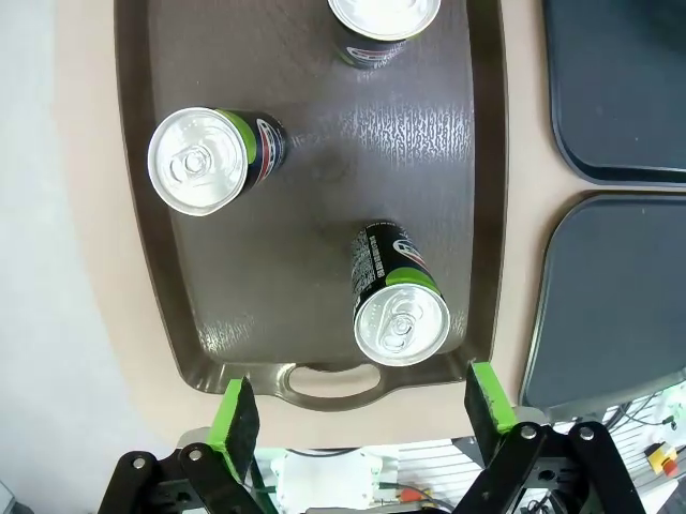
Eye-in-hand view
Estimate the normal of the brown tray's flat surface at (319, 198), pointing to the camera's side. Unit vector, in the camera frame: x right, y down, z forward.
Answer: x=0.01, y=0.36, z=-0.93
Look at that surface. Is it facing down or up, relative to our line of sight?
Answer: Down
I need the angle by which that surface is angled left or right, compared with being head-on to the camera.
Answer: 3 degrees left
